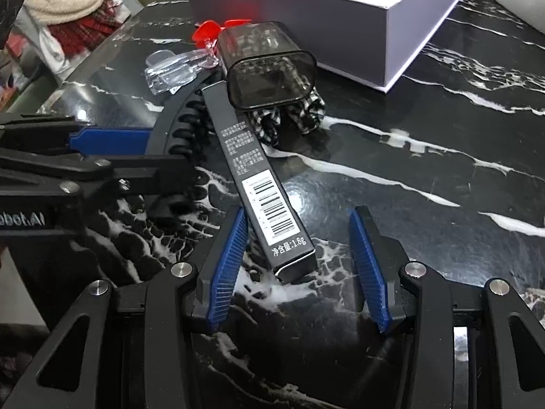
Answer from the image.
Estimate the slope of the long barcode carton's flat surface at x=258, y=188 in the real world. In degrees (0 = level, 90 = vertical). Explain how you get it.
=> Normal (right, down, forward): [-0.22, -0.43, -0.87]
Up: [-0.24, -0.43, -0.87]
Result: 1 degree
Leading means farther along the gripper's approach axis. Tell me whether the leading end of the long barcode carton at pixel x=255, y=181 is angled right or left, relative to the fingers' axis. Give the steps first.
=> Ends: upper x=212, y=84; lower x=303, y=275
Axis, lower to upper (right, down, forward): [-0.39, -0.78, 0.49]
Fingers: [0.08, -0.47, 0.88]
Result: left
